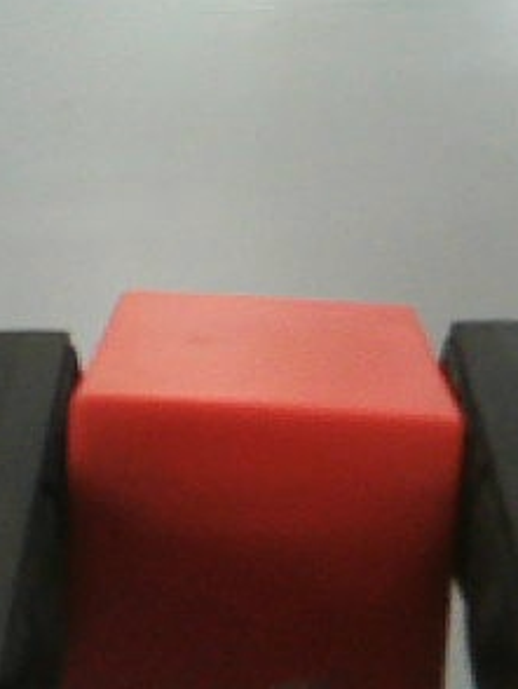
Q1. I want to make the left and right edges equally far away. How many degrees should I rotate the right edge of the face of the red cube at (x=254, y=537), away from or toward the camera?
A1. turn it 3° away from the camera

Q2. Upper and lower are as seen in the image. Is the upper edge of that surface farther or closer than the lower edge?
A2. closer

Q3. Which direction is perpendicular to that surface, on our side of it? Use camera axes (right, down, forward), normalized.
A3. (-0.05, 0.42, -0.91)

